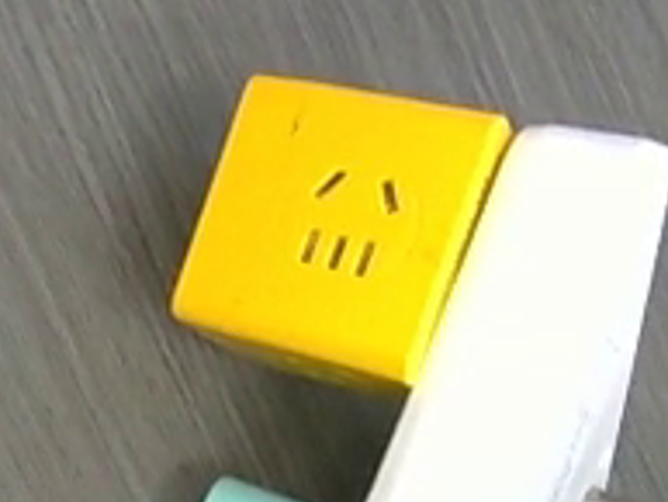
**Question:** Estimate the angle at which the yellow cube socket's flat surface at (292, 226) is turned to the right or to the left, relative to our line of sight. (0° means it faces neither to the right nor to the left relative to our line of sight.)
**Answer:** 16 deg left

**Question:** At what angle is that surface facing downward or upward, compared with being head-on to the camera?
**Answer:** 16 deg up

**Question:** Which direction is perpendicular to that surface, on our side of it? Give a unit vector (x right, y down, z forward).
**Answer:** [-0.23, -0.26, -0.94]

